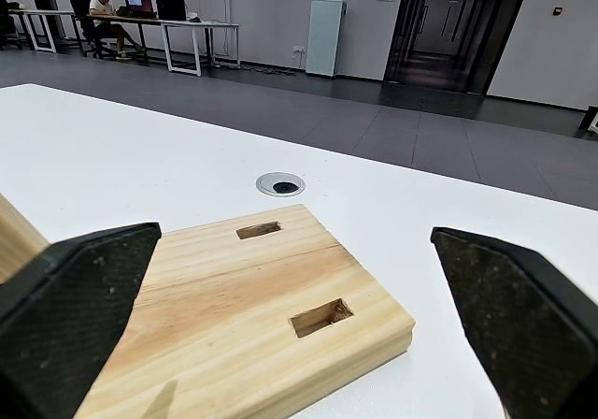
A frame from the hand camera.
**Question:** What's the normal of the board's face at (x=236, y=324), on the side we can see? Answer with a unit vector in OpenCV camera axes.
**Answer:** x=0.08, y=-0.84, z=-0.54

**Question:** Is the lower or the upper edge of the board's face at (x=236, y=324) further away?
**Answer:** Upper

